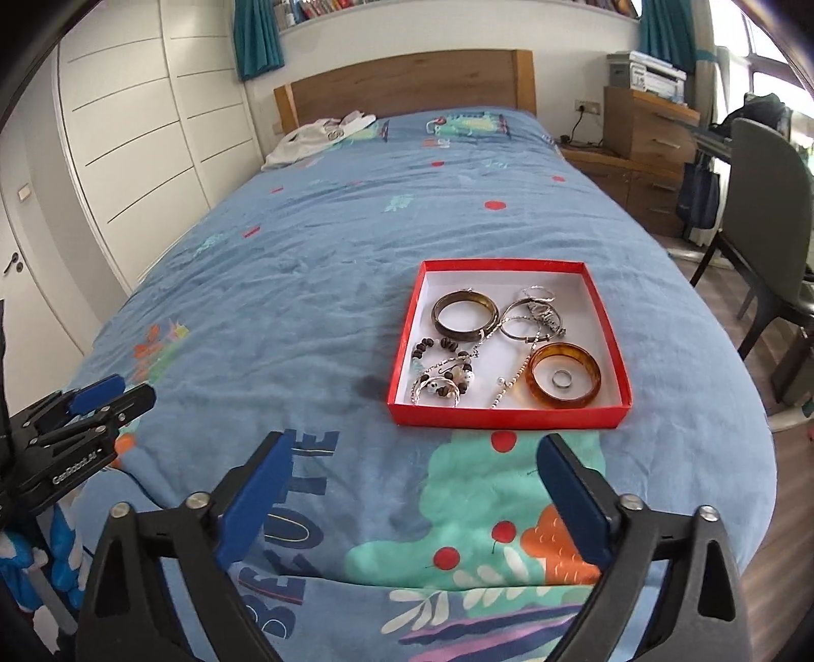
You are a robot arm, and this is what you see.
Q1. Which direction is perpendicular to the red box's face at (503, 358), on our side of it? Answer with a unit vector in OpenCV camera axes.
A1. x=-0.17, y=-0.70, z=-0.70

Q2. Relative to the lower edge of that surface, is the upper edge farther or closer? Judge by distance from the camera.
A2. Farther

